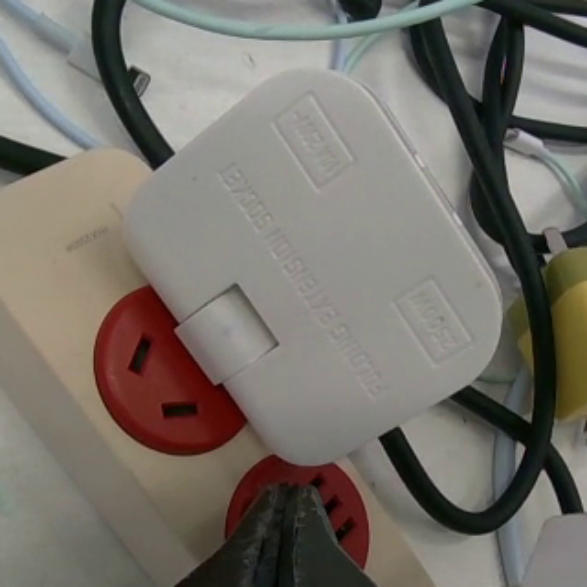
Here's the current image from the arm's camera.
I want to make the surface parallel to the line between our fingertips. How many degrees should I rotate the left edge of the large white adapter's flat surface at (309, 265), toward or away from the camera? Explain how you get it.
Normal (right, down, forward): (-0.25, 0.16, -0.95)
Line between the fingertips: (1.00, 0.00, -0.03)
Result: Turn it toward the camera by 13°
